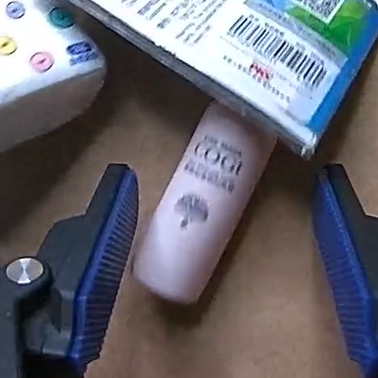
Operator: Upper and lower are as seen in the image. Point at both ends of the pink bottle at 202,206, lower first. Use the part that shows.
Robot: 158,297 and 244,115
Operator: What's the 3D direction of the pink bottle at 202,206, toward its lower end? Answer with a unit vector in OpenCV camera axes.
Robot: x=-0.42, y=0.90, z=0.09
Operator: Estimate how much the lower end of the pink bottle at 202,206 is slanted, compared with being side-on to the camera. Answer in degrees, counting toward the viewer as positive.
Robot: -7
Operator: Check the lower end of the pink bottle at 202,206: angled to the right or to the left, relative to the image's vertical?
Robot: left
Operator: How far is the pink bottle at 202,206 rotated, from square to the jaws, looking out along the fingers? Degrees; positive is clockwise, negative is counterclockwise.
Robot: 27
